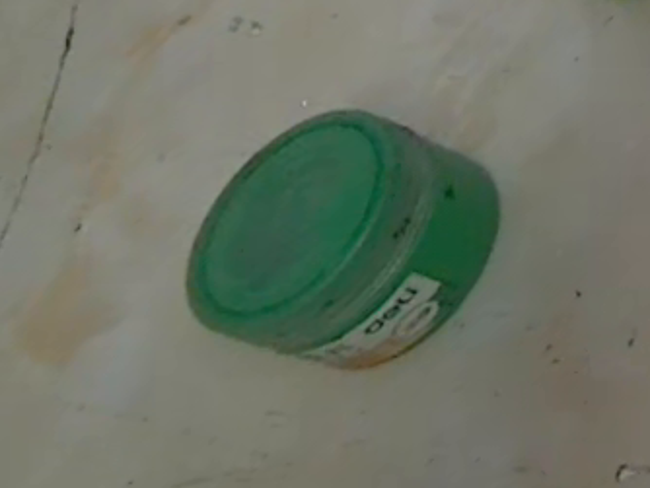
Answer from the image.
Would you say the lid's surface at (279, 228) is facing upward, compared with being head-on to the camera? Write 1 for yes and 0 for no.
1
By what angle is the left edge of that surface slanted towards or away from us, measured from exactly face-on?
Away by 35°
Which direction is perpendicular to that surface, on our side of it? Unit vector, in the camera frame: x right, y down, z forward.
x=-0.53, y=-0.31, z=-0.79
